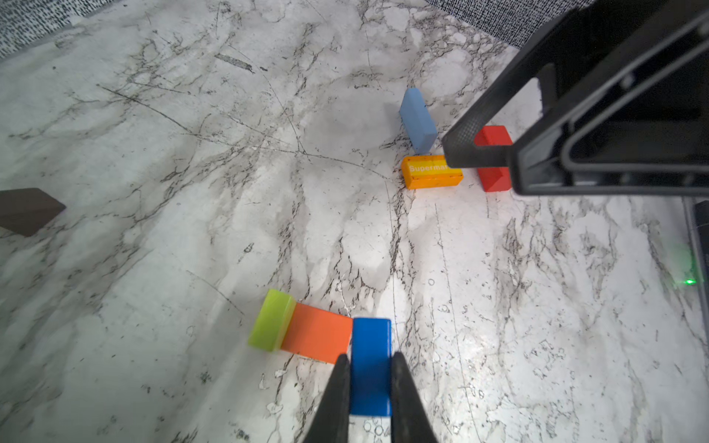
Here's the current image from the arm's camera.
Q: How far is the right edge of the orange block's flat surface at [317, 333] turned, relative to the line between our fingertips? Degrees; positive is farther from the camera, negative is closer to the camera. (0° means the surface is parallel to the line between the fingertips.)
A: 10
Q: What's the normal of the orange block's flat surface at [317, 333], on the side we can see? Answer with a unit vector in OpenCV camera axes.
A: (0.14, -0.41, -0.90)
